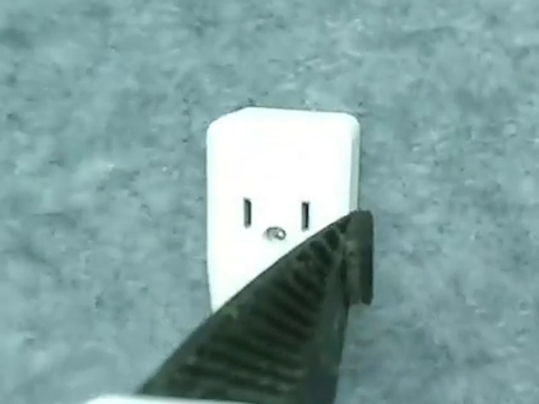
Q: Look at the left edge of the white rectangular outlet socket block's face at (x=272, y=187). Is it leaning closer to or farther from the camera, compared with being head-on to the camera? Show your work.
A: Normal (right, down, forward): x=-0.27, y=0.24, z=-0.93
Result: farther
